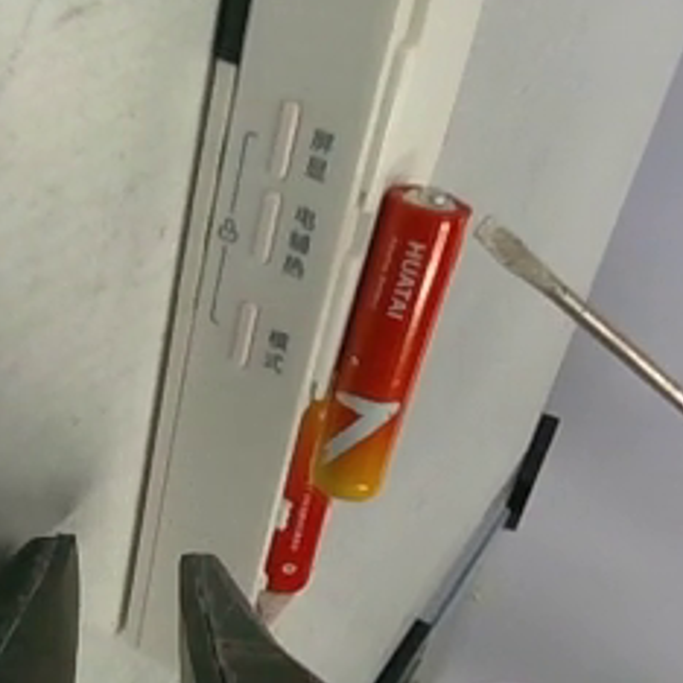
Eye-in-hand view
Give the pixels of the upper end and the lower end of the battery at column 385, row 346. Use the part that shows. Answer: column 433, row 188 and column 339, row 499
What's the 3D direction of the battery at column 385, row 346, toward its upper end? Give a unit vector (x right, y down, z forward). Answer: [0.24, -0.88, -0.40]
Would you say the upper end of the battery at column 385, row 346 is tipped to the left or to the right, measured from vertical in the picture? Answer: to the right
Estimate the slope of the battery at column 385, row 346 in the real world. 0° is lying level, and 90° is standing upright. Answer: 1°
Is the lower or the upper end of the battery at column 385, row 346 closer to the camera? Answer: the upper end
